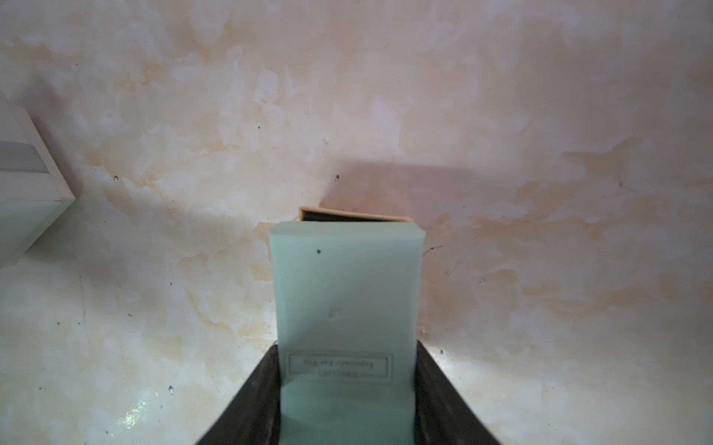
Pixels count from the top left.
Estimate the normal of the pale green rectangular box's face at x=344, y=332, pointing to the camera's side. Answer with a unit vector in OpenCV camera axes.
x=-0.03, y=0.10, z=-0.99
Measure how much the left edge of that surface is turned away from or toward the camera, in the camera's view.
away by 5°
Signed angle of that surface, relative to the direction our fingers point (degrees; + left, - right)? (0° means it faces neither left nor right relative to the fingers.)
4
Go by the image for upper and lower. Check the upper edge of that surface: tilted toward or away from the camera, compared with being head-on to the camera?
toward
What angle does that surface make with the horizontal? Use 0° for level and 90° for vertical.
7°
